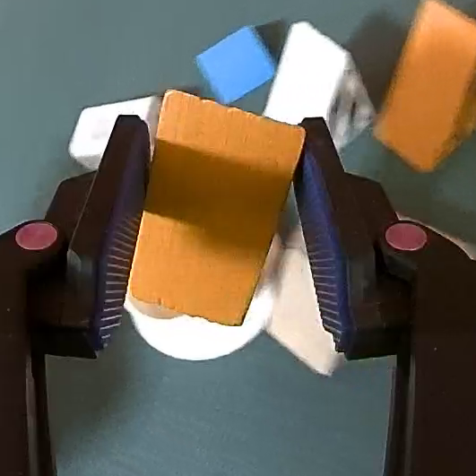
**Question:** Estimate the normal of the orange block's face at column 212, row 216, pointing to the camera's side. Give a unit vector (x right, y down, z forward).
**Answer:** (-0.08, 0.46, -0.88)

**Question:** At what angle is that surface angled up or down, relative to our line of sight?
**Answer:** 25° down.

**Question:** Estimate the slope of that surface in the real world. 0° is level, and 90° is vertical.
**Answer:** 53°.

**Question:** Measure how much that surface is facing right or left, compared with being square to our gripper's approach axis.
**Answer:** 7° left.

